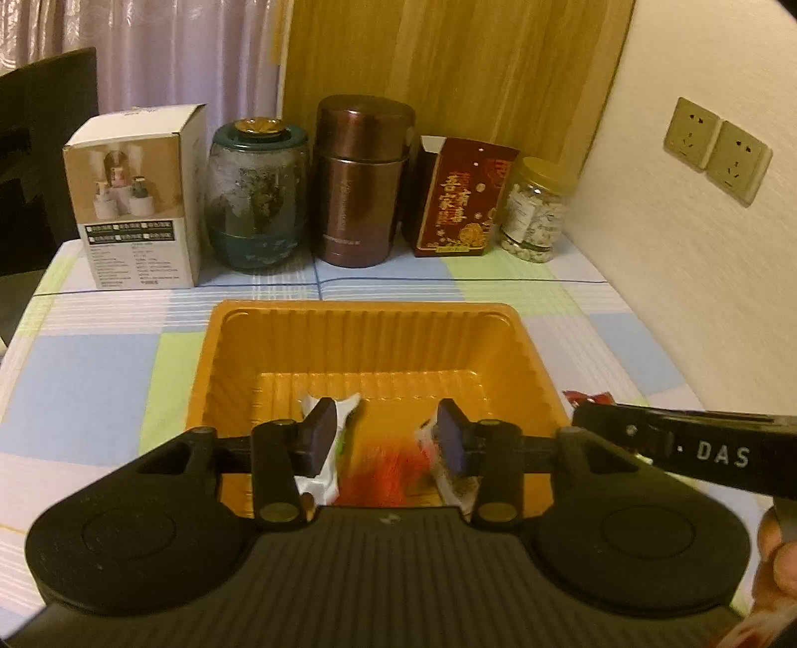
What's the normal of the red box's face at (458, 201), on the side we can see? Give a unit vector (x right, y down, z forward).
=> x=0.30, y=0.70, z=-0.65
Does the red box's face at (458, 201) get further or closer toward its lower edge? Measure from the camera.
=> further
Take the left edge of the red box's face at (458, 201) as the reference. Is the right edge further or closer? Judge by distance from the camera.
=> further
